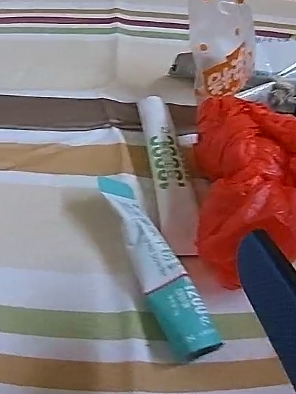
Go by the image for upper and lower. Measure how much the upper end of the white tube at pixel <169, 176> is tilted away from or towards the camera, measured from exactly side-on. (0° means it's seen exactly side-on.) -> away from the camera by 36°
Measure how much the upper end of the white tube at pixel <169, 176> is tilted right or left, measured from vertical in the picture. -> left by 12°
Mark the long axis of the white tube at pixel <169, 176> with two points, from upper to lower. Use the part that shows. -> <151, 96> and <185, 257>
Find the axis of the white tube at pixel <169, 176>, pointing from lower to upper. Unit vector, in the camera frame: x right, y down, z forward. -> (-0.14, -0.83, 0.53)
